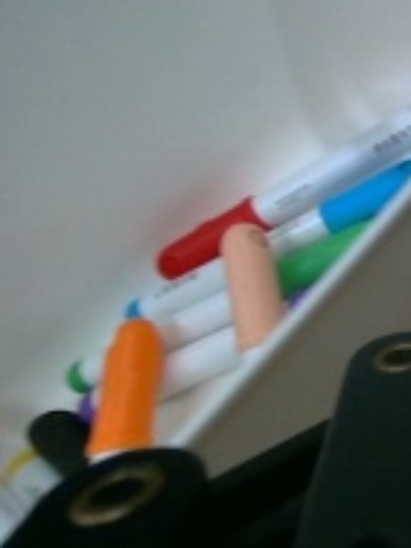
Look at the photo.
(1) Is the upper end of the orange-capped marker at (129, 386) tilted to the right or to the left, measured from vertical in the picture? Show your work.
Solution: Ends: upper (142, 319); lower (116, 457)
Result: to the right
